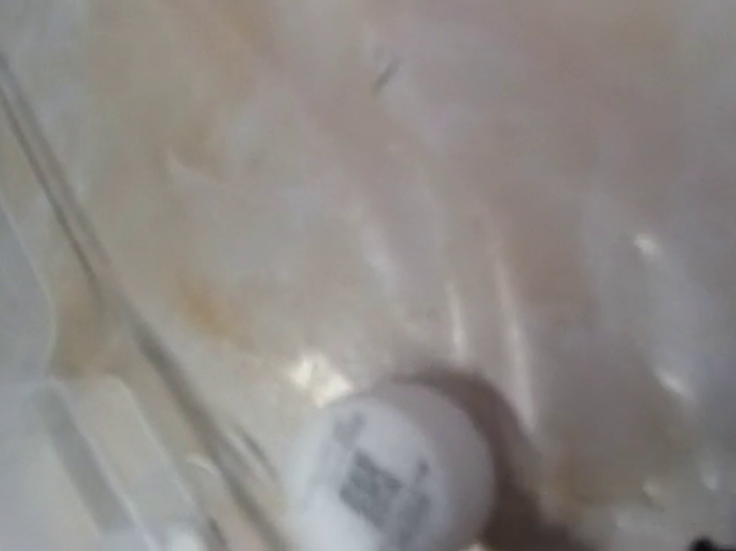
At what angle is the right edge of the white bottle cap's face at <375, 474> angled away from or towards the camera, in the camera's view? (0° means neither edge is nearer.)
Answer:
towards by 34°
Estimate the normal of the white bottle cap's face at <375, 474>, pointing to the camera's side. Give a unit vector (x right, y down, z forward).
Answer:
x=-0.55, y=0.04, z=-0.83
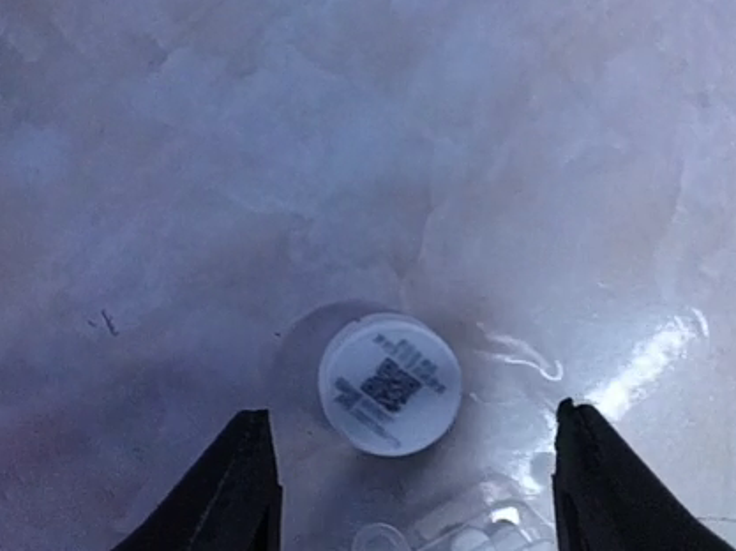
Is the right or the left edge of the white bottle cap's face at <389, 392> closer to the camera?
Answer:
left
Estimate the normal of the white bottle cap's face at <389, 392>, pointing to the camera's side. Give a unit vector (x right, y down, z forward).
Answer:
x=0.11, y=0.04, z=-0.99
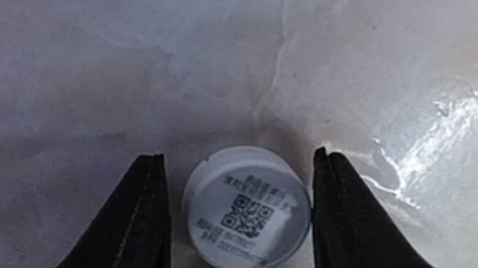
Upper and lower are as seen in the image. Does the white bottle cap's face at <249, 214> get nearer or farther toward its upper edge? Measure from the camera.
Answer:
nearer
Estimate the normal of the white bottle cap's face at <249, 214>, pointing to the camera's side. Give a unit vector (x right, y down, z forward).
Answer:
x=0.05, y=0.18, z=-0.98
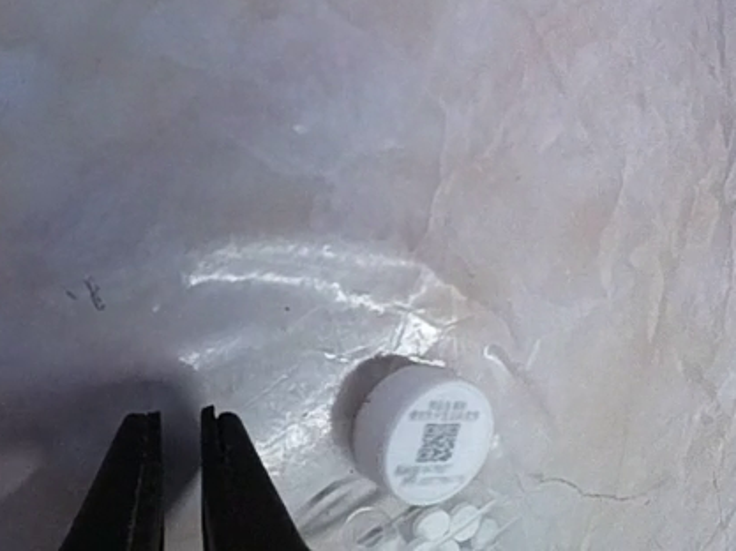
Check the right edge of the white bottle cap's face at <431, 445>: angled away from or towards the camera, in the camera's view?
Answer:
away
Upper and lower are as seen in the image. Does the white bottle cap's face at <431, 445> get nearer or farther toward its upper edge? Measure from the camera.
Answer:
nearer
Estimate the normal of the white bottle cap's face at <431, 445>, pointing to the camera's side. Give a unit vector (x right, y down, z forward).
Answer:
x=0.40, y=0.18, z=-0.90
